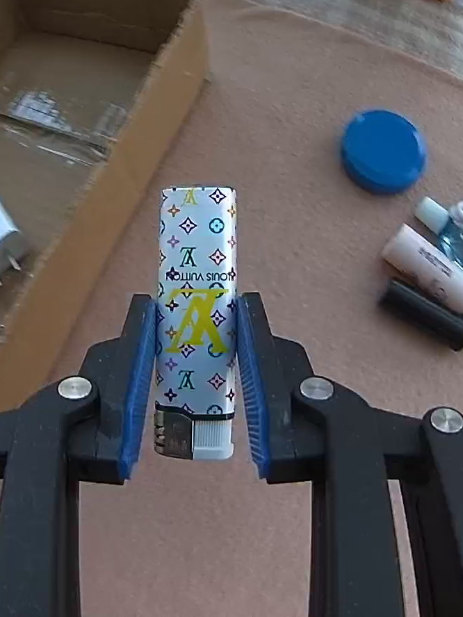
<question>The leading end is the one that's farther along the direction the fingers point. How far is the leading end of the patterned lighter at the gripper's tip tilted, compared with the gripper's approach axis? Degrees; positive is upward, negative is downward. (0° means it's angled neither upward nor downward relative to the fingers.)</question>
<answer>53</answer>
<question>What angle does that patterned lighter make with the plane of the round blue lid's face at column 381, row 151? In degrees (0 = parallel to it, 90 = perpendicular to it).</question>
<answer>2°</answer>
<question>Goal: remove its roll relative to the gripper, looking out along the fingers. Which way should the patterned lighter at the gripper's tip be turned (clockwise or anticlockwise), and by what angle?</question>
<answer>0°</answer>
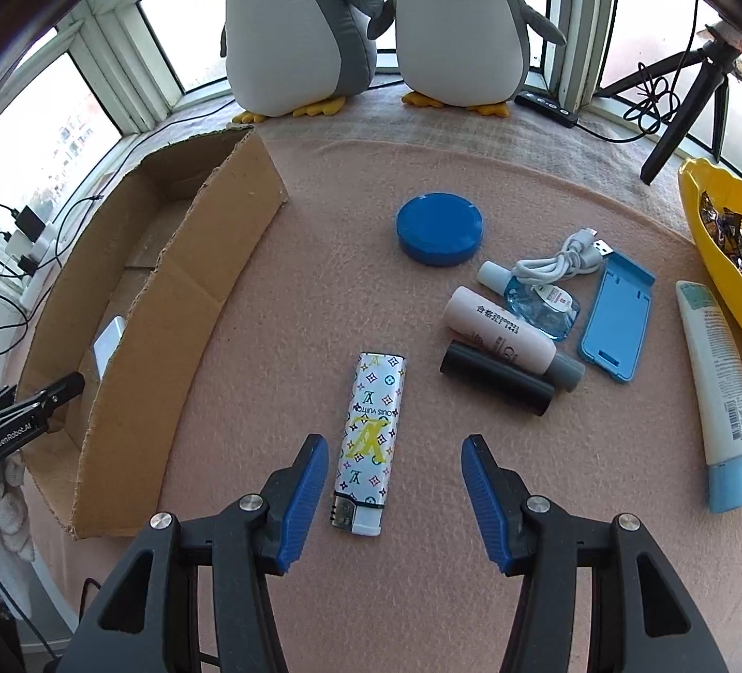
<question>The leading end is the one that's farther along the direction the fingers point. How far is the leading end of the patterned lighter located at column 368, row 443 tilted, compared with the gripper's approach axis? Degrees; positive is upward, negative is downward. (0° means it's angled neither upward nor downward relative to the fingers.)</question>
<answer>58</answer>
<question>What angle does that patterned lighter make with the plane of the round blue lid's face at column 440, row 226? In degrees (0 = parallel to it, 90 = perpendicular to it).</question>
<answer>0°</answer>
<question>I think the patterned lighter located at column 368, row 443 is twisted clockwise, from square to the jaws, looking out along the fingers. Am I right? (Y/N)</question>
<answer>Y</answer>
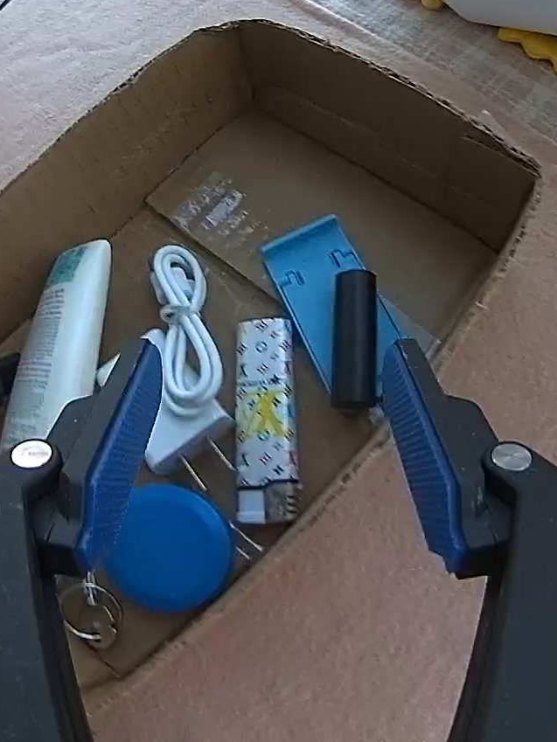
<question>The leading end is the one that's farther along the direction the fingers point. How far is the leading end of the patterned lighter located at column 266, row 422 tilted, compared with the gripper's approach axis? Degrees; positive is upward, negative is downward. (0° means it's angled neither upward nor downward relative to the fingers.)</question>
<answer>43</answer>
